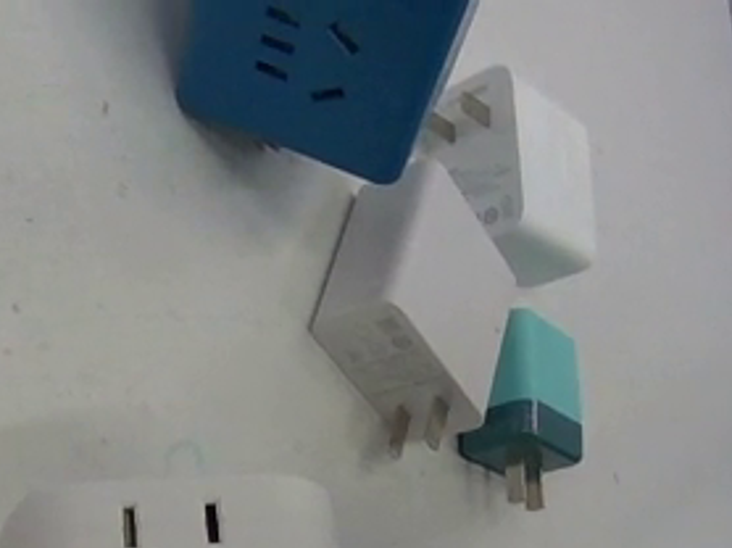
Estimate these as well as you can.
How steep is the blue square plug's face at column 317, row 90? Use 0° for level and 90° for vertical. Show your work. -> Normal (right, down, forward): [-0.26, 0.58, -0.77]
Up: [0.81, -0.28, -0.51]
Result: 89°
